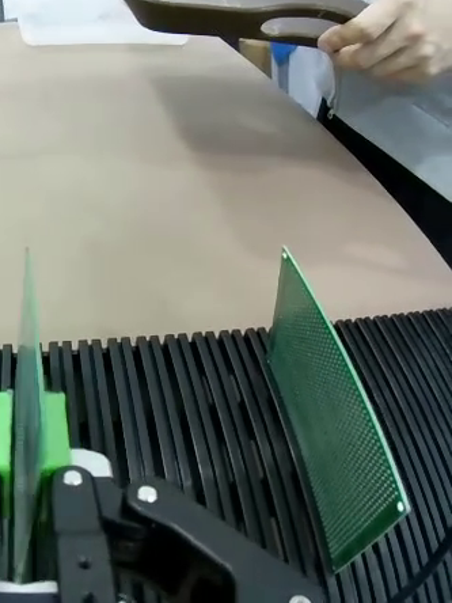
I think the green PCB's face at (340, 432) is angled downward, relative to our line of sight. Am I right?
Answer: Yes
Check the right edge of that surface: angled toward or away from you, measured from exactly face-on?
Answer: Toward me
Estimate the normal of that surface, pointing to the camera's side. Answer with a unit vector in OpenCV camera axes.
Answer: [-0.96, 0.19, -0.23]
